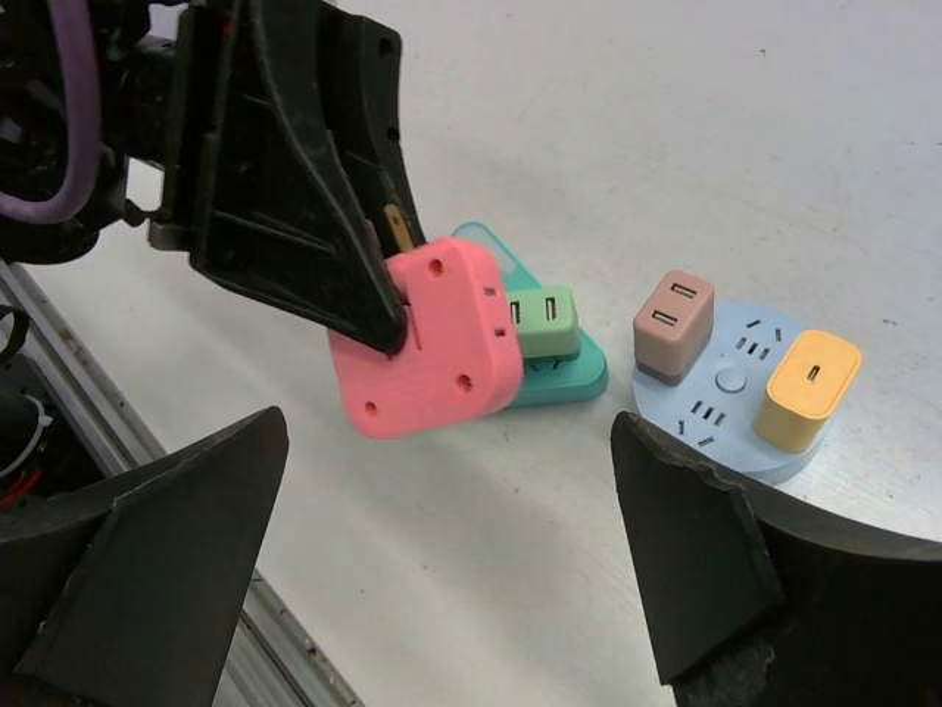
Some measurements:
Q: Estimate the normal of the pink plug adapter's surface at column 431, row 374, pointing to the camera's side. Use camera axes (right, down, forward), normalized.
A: [-0.54, 0.07, -0.84]
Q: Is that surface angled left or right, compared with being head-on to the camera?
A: Left.
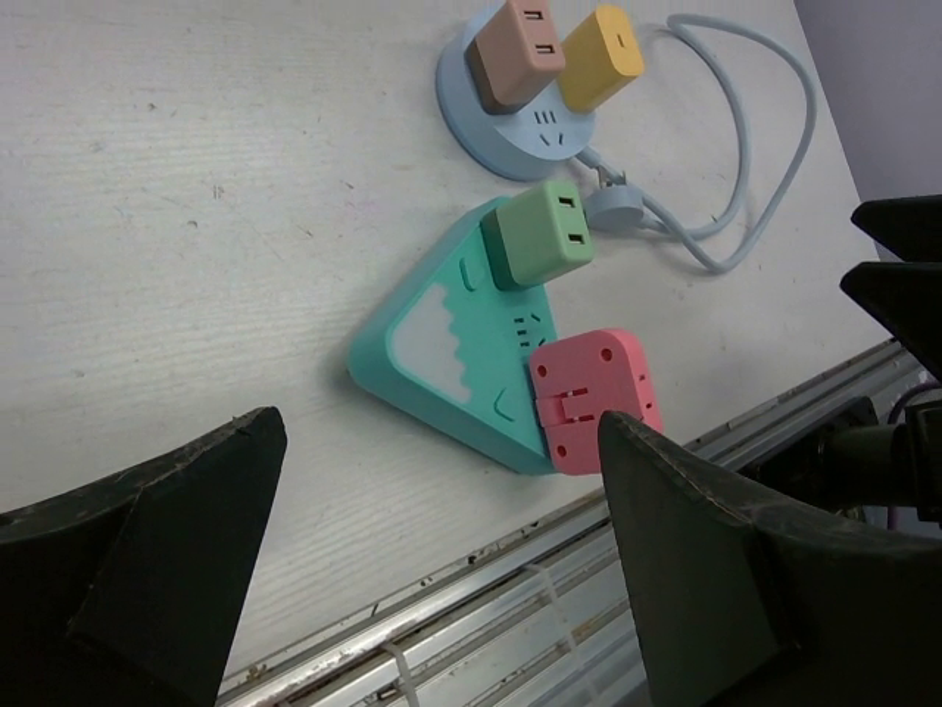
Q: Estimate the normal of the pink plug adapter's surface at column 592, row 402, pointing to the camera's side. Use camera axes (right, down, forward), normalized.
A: [-0.66, 0.08, -0.75]
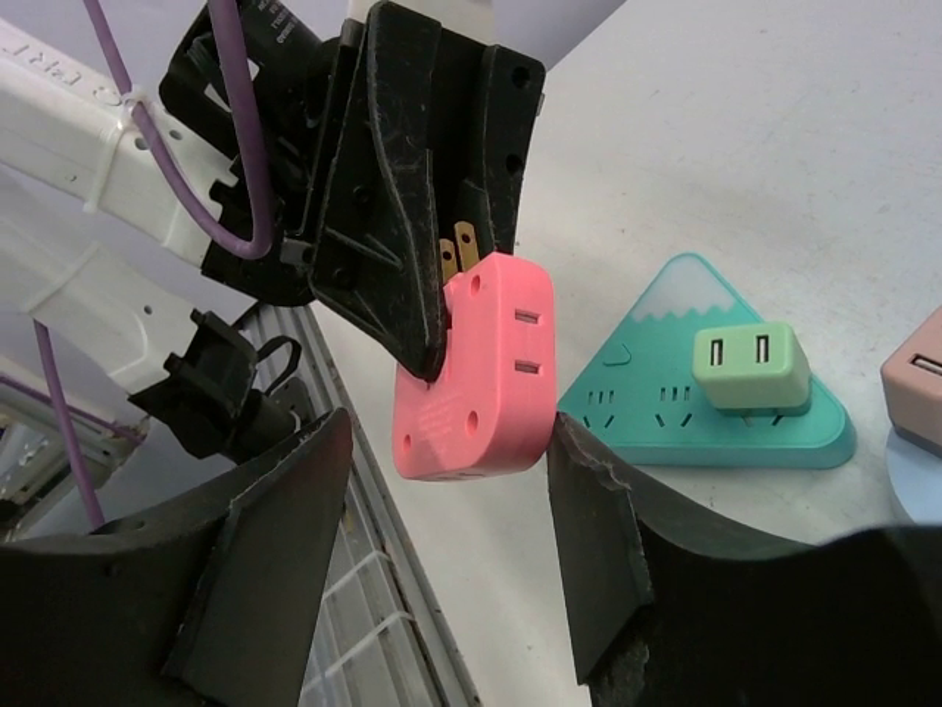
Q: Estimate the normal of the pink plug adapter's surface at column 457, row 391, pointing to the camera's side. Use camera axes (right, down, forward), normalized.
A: [-0.87, -0.15, -0.48]
